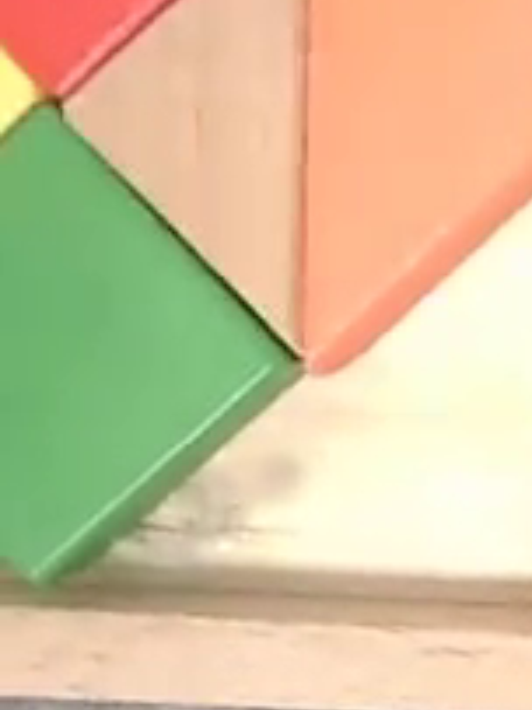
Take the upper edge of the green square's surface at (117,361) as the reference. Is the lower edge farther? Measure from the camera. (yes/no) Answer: Yes
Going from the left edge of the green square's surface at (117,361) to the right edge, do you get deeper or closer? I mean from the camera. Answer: Closer
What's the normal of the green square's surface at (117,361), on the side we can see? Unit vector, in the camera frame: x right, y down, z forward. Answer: [-0.50, 0.12, -0.86]
